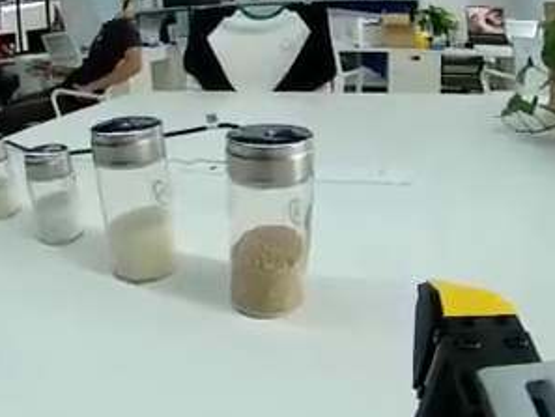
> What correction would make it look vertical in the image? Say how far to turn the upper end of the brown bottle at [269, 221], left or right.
turn it 1 deg left
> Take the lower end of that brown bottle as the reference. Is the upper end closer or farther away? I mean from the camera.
closer
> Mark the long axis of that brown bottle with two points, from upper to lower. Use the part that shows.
[270, 124] and [265, 317]
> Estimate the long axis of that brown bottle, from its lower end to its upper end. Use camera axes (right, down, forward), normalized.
x=0.02, y=-0.91, z=-0.42
